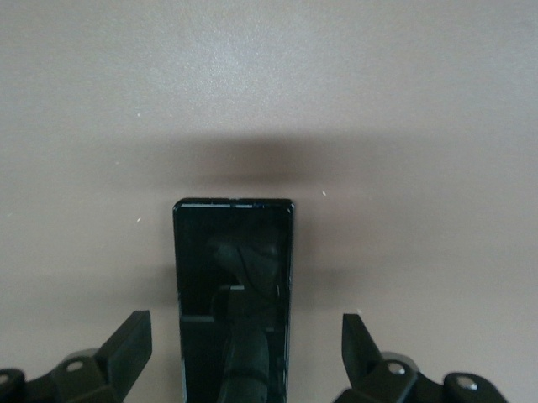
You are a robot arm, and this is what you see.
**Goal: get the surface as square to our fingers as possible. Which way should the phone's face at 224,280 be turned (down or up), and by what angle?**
turn it 6° up

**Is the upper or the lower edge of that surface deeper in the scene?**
the lower edge

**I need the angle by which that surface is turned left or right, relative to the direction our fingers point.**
0°

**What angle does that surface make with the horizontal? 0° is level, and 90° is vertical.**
3°

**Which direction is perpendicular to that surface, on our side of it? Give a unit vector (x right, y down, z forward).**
(0.00, 0.22, -0.98)

